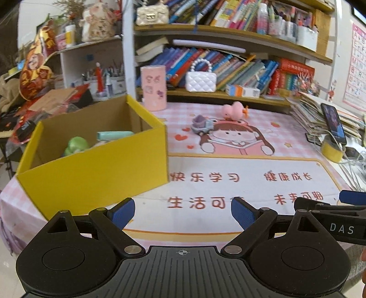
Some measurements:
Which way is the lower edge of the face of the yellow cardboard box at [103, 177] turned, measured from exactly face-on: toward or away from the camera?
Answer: Away from the camera.
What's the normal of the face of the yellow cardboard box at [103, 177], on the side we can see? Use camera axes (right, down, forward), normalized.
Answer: x=0.52, y=0.50, z=-0.69
